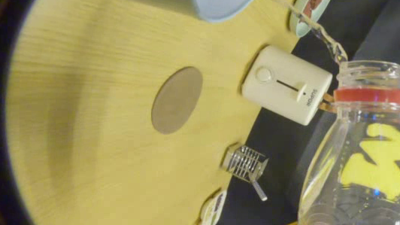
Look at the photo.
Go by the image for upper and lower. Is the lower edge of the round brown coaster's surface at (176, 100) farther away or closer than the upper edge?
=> Farther away.
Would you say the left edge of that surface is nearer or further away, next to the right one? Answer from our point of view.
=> Nearer.
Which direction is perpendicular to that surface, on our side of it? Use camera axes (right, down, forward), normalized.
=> [0.80, 0.41, -0.44]
